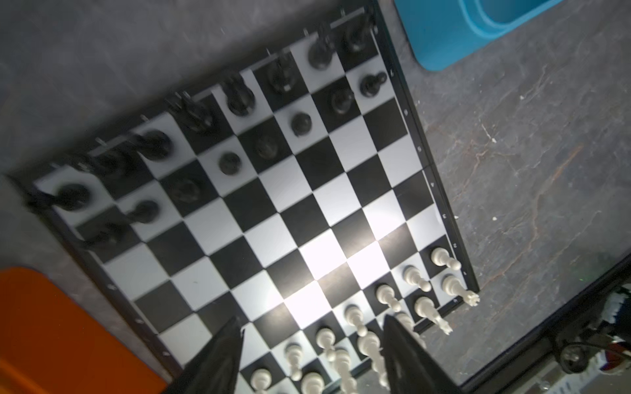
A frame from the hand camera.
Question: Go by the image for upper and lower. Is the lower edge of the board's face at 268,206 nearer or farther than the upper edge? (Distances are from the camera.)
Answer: Farther.

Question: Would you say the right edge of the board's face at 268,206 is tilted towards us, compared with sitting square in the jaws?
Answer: No.

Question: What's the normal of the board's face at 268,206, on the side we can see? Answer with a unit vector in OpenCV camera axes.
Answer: [0.19, 0.14, -0.97]

